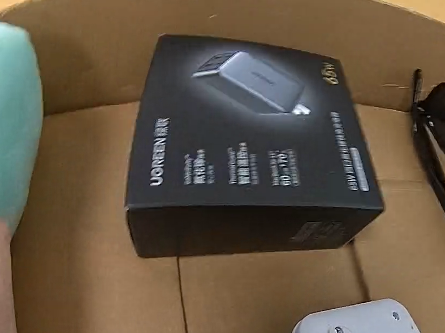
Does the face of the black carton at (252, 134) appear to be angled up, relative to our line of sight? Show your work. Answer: Normal (right, down, forward): [0.15, -0.57, -0.81]
Result: Yes.
